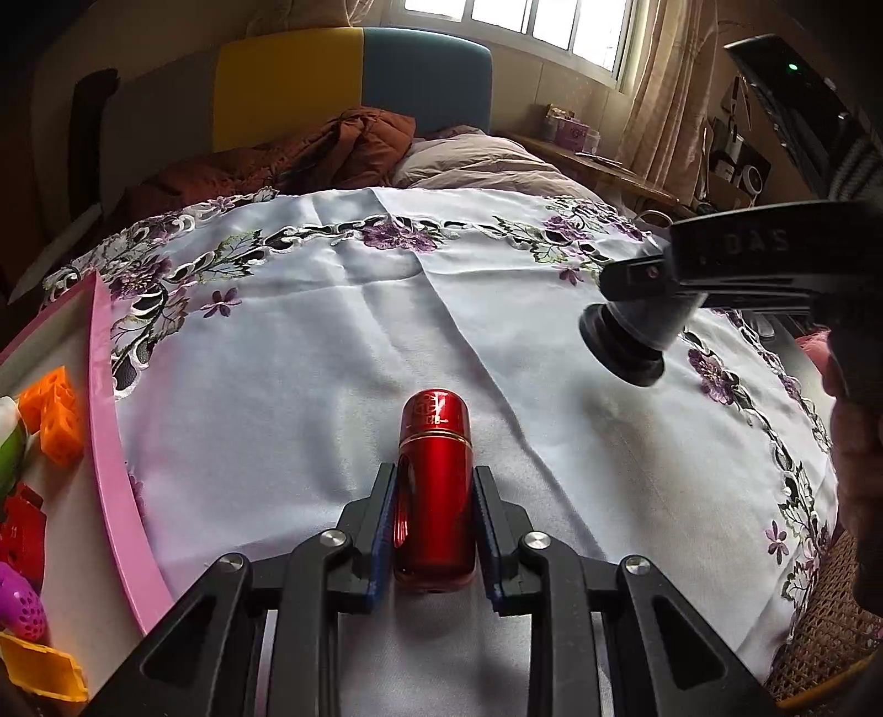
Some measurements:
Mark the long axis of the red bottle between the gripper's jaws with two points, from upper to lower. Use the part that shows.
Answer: (434, 389) and (436, 591)
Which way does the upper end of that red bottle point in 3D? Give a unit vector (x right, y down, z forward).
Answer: x=-0.02, y=-0.73, z=0.69
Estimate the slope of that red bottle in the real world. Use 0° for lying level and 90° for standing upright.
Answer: 2°
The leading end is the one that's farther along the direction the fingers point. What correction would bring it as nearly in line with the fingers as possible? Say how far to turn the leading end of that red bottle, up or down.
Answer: turn it 36° down
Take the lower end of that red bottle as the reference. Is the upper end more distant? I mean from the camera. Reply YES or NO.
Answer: YES
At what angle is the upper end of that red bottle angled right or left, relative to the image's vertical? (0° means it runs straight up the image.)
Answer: 1° left
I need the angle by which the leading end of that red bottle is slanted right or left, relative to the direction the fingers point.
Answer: 0°
